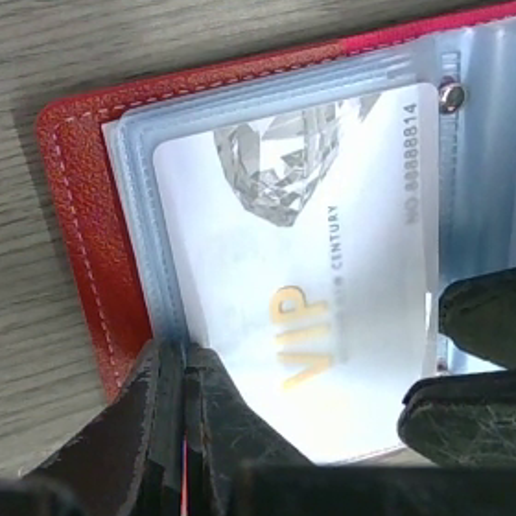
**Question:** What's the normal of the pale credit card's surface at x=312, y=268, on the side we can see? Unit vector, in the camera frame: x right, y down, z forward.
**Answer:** [0.31, 0.38, -0.87]

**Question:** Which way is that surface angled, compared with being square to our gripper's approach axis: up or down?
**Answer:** up

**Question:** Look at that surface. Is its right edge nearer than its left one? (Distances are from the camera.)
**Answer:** no

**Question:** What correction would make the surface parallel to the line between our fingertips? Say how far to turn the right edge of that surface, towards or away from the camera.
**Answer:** turn it towards the camera by 13 deg

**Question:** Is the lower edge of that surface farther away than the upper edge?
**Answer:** yes

